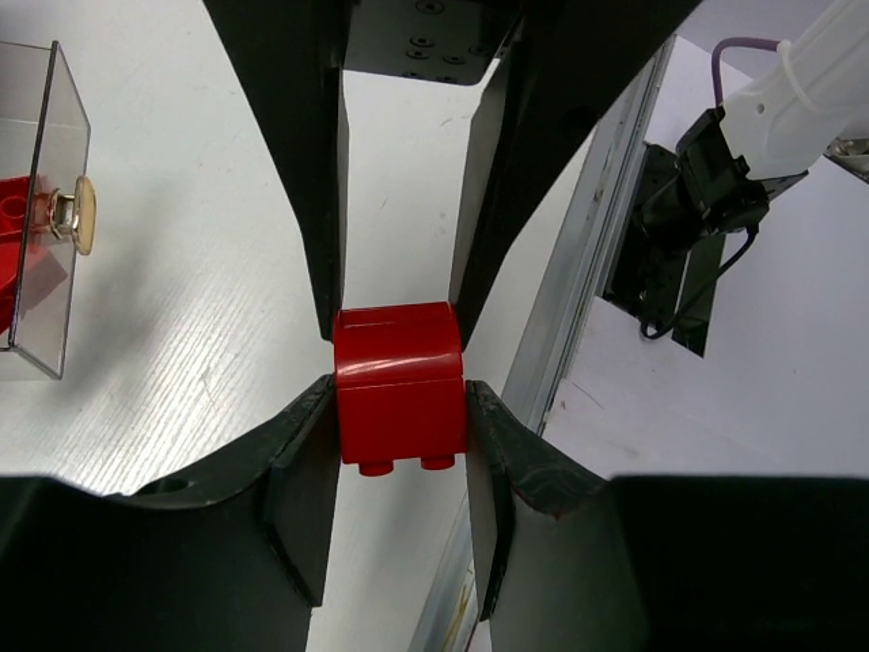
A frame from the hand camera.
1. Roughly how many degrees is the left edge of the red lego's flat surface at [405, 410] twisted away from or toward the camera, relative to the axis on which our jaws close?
Toward the camera by 7 degrees.
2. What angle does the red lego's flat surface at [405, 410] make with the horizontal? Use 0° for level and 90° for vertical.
25 degrees.
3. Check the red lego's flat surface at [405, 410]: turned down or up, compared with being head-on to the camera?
Down.
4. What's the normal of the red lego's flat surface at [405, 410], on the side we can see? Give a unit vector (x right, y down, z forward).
[0.12, 0.08, -0.99]
